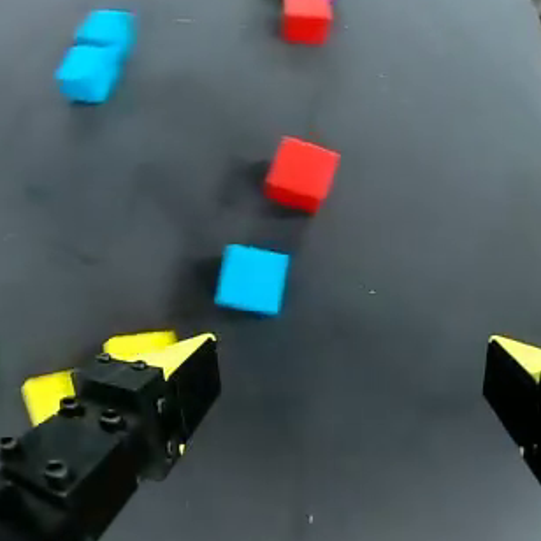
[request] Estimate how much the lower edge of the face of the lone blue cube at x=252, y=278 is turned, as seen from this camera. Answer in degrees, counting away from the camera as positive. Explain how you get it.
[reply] Normal (right, down, forward): x=0.04, y=-0.17, z=-0.98
Result: -9
